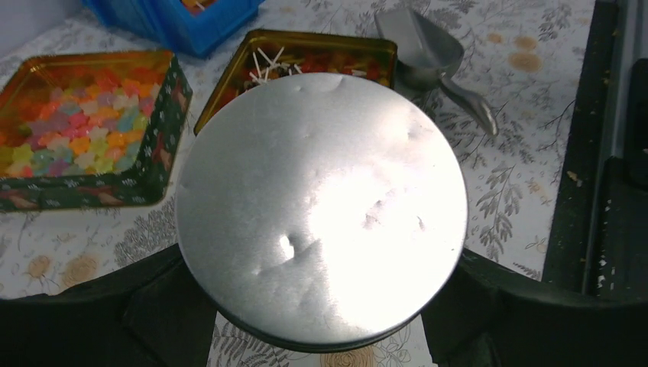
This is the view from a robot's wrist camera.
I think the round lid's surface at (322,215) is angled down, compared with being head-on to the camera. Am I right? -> No
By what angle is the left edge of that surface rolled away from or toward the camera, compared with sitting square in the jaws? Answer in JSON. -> {"direction": "toward", "degrees": 1}
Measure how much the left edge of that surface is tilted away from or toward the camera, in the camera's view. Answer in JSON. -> {"direction": "toward", "degrees": 1}
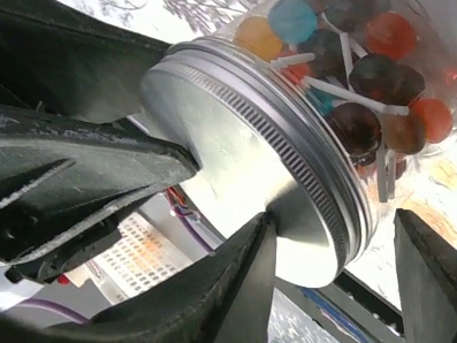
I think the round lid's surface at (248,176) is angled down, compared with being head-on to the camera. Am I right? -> Yes
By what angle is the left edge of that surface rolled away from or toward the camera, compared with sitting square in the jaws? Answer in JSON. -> {"direction": "away", "degrees": 38}
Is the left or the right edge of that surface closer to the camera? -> The right edge
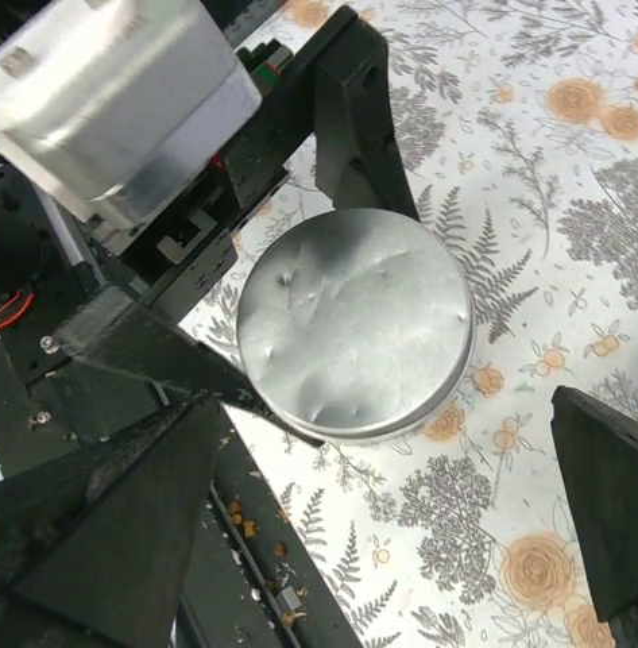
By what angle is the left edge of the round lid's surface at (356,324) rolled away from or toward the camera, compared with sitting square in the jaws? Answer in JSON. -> {"direction": "away", "degrees": 6}
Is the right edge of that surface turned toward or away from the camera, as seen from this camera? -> Toward
